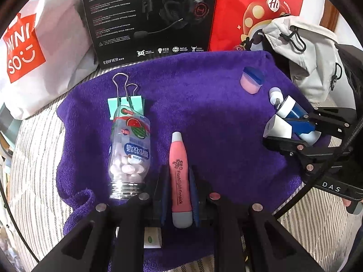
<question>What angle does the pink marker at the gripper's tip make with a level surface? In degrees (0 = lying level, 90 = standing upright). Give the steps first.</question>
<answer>Ends: upper column 177, row 131; lower column 183, row 228
Axis, lower to upper (right, down, forward): x=-0.07, y=-0.86, z=0.50
Up: x=0.05, y=-0.49, z=-0.87
Result: 1 degree.</answer>
